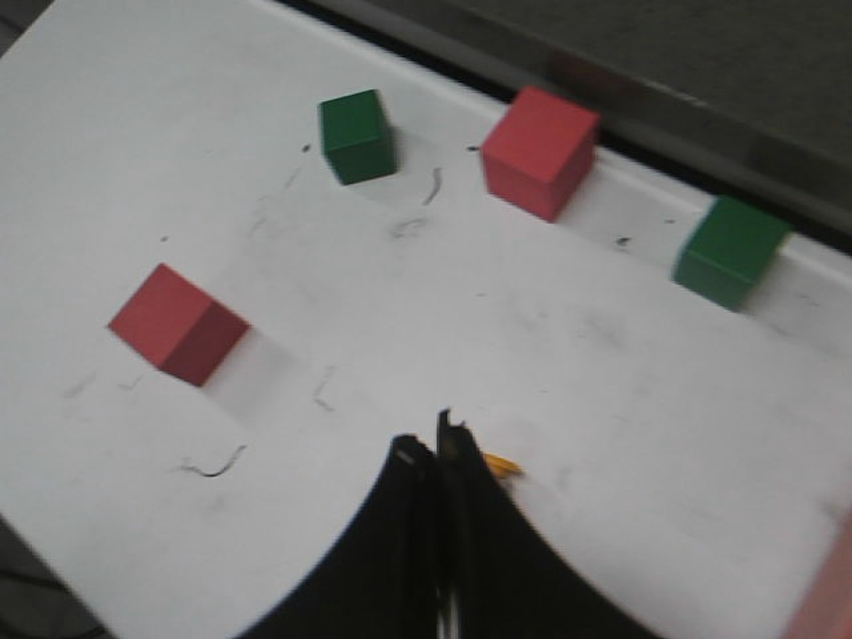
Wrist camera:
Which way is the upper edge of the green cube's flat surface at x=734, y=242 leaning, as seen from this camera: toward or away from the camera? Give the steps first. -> Normal (right, down, forward): [-0.25, -0.30, -0.92]
Result: away from the camera
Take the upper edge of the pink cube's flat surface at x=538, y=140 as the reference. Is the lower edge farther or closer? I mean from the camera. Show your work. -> Normal (right, down, forward): [-0.22, -0.31, -0.92]
Result: closer
